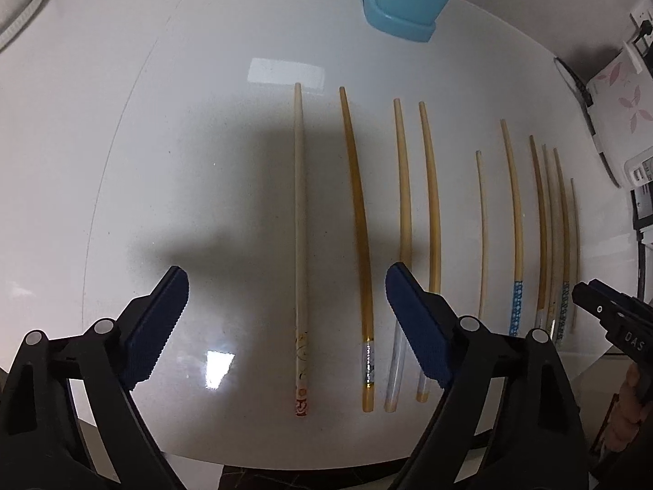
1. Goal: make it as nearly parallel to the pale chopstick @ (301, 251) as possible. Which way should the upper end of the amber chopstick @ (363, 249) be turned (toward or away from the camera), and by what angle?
turn it away from the camera by 1°
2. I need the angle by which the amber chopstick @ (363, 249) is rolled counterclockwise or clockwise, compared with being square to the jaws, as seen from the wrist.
counterclockwise by 3°
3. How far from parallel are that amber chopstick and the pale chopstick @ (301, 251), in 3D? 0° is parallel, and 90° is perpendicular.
3°
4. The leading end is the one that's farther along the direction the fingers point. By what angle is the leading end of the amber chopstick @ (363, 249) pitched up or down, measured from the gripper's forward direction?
up by 60°
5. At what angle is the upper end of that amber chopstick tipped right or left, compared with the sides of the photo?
left by 5°
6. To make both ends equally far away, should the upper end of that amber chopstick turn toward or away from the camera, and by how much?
turn it toward the camera by 5°
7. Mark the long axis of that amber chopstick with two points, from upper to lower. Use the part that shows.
(341, 86) and (367, 412)
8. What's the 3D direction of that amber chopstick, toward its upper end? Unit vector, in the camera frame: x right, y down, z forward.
[-0.07, -0.99, 0.09]
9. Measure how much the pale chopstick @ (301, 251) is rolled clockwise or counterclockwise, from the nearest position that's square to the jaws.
0°
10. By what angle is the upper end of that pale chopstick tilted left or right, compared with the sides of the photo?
left by 1°
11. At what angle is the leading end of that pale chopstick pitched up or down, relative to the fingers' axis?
up by 59°
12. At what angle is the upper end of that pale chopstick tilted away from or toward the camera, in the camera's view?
away by 6°
